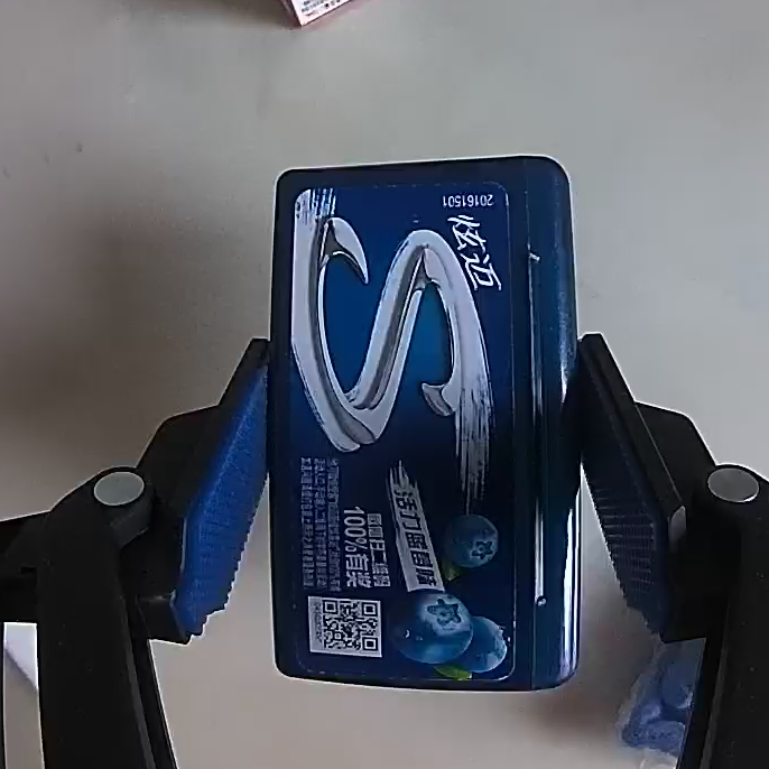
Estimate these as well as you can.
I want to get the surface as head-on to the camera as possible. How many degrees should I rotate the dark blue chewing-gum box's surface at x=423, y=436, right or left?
turn it right by 6 degrees
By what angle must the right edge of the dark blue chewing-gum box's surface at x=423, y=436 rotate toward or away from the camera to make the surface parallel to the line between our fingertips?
turn it away from the camera by 6 degrees
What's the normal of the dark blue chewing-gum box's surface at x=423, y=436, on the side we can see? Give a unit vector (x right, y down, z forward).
(-0.17, -0.04, -0.99)
